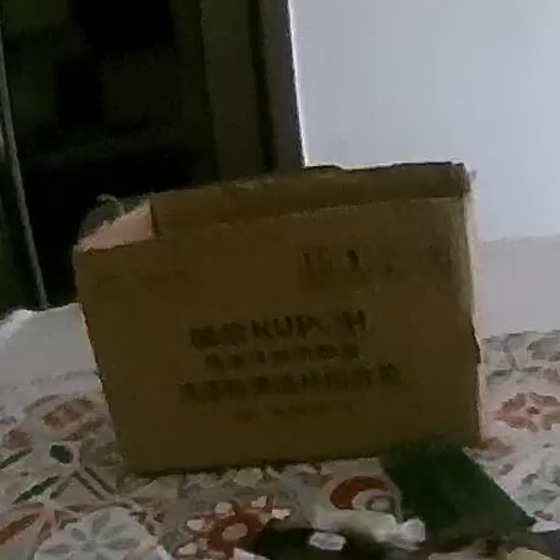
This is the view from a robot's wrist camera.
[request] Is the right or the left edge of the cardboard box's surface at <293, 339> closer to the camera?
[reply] The right edge
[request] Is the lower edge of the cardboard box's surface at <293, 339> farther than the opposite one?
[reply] Yes
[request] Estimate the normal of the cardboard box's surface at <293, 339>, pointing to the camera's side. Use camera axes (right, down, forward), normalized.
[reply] x=-0.18, y=0.31, z=-0.93
